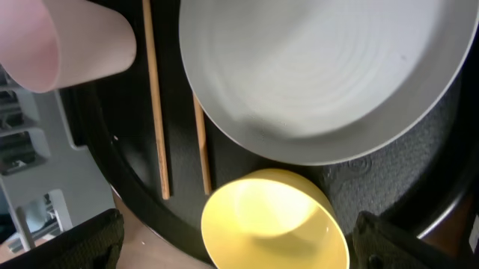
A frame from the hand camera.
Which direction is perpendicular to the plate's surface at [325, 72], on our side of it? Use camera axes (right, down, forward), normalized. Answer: x=-0.38, y=0.29, z=-0.88
